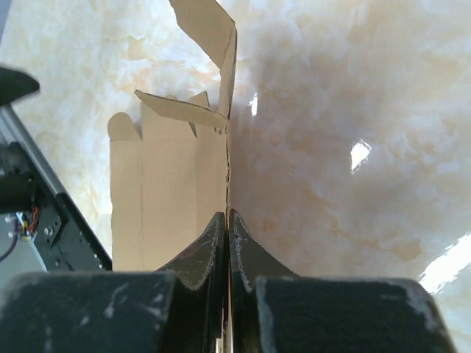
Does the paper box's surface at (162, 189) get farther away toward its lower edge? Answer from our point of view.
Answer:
Yes.
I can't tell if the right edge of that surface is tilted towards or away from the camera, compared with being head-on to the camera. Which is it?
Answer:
Towards the camera.
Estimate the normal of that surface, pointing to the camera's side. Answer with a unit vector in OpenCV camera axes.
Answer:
x=-0.48, y=0.08, z=-0.87
